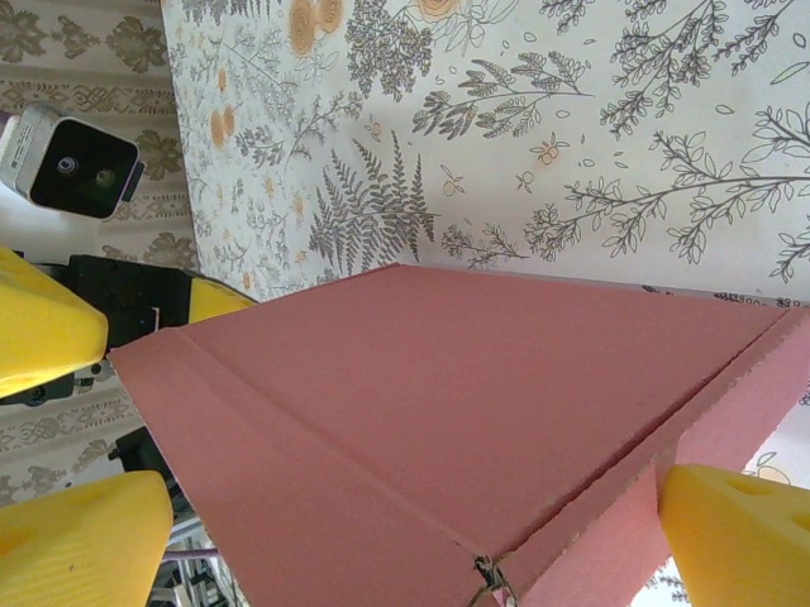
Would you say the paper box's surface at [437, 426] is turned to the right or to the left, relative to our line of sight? to the left
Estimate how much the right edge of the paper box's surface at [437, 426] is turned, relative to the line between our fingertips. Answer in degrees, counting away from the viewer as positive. -7
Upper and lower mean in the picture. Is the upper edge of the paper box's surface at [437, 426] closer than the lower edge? no
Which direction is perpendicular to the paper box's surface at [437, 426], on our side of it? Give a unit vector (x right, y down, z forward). x=-0.14, y=-0.95, z=-0.30
